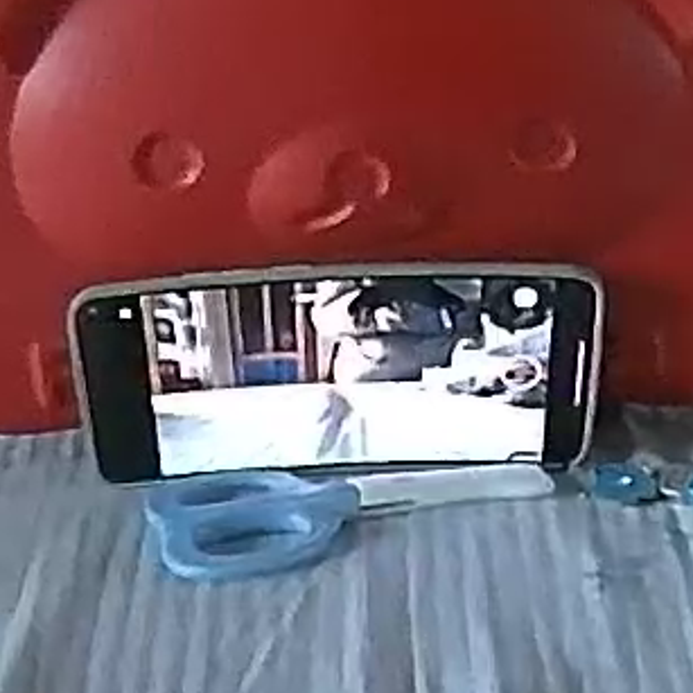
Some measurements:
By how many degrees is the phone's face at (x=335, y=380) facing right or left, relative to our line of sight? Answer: 0°
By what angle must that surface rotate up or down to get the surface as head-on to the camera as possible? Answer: turn it up by 23°
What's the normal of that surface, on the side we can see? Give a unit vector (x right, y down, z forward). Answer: (0.00, 0.37, -0.93)
